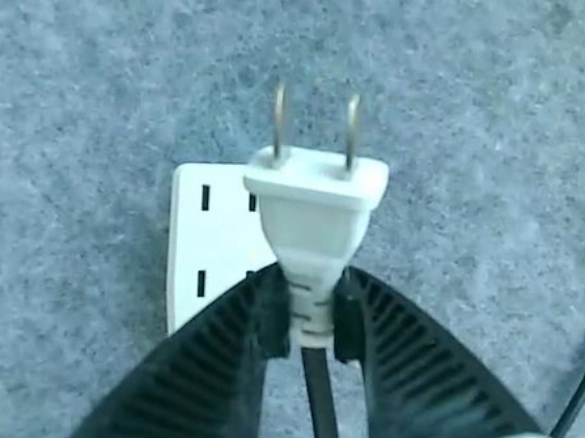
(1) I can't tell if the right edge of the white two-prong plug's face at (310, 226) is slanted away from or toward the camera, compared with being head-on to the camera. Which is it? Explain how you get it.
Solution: Normal (right, down, forward): x=-0.28, y=0.64, z=-0.72
Result: toward
